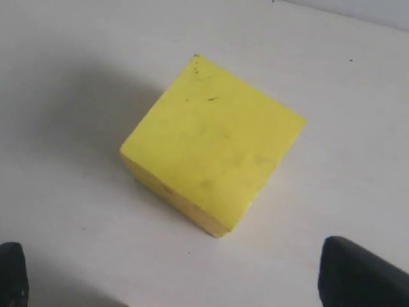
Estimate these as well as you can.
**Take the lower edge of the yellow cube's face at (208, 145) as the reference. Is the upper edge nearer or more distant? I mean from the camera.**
more distant

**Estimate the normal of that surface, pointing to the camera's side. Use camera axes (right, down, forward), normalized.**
x=0.06, y=-0.30, z=-0.95

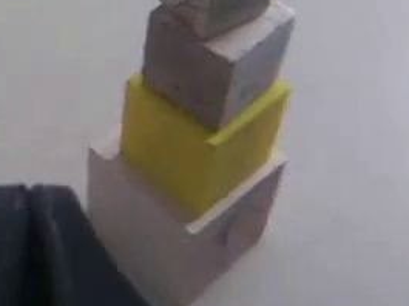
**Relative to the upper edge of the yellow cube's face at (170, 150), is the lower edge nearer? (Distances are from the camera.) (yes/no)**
no

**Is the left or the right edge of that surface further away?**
the left edge

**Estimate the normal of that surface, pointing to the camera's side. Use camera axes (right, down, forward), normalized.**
x=-0.65, y=0.52, z=-0.55

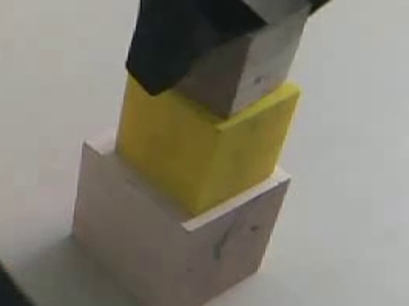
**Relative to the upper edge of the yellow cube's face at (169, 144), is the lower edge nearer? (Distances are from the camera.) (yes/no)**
no

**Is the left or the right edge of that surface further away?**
the left edge

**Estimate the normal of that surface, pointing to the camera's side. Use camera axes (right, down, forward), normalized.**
x=-0.67, y=0.36, z=-0.64

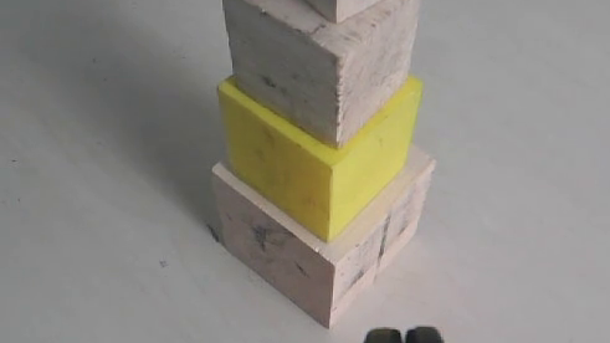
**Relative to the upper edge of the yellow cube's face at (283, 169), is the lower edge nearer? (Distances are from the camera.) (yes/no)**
no

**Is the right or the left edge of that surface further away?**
the left edge

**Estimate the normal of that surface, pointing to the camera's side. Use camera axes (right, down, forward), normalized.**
x=-0.65, y=0.61, z=-0.46

